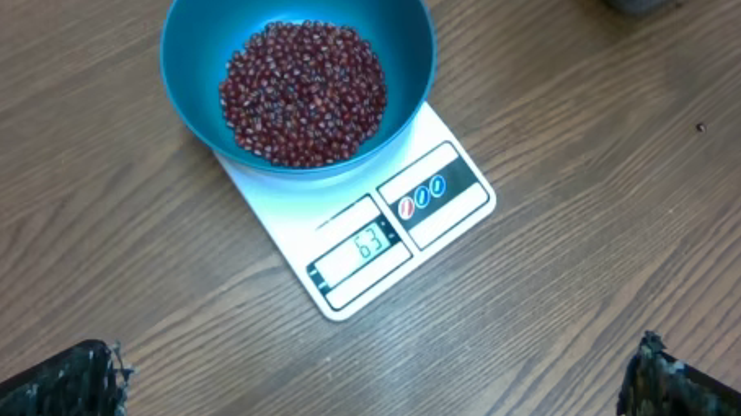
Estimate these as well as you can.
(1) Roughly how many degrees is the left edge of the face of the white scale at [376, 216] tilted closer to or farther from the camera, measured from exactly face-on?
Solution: Closer to the camera by 6 deg.
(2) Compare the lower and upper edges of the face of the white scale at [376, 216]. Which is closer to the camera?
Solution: The lower edge.
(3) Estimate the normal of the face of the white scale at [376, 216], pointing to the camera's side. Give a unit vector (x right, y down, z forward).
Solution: [0.10, -0.18, -0.98]
